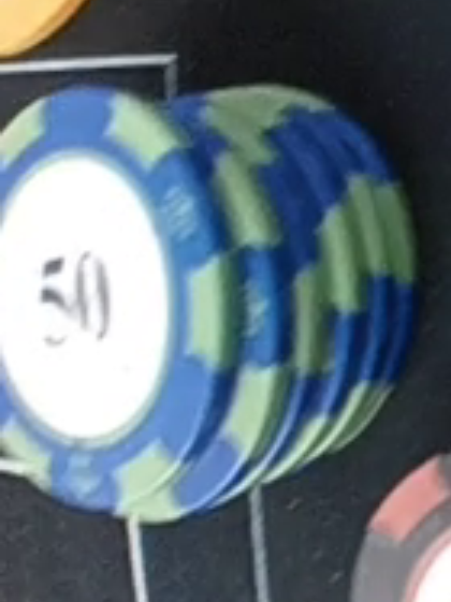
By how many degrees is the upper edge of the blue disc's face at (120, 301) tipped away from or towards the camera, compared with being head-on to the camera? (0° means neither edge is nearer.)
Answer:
towards by 7°
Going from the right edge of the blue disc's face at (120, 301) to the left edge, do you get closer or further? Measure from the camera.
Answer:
further
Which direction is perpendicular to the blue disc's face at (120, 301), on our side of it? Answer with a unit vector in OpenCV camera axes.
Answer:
(-0.64, 0.08, -0.77)
